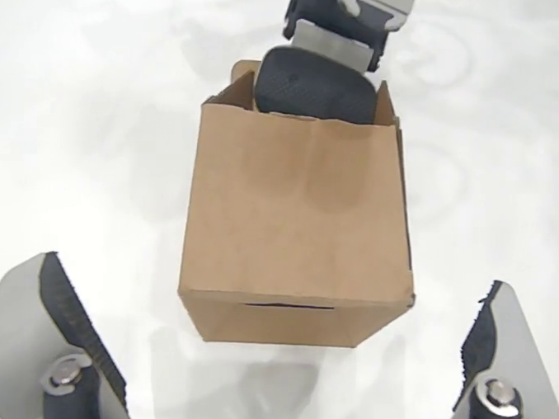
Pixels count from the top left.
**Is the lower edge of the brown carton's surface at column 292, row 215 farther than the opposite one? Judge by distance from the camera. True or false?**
False.

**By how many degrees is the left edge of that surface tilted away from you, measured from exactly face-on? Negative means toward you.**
-8

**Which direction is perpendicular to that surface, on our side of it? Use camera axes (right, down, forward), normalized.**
[0.09, -0.49, -0.87]

